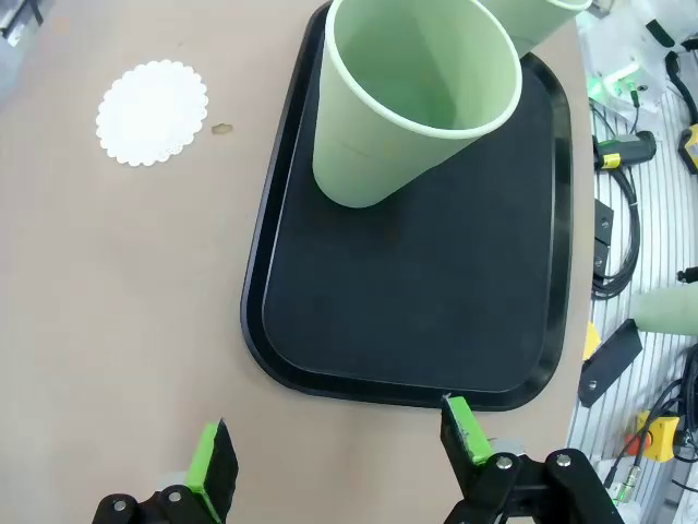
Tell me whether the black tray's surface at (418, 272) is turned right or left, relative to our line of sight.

right

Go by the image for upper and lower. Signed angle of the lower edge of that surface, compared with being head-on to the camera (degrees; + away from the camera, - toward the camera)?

-5

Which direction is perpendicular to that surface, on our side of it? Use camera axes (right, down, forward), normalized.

x=0.20, y=-0.10, z=-0.97

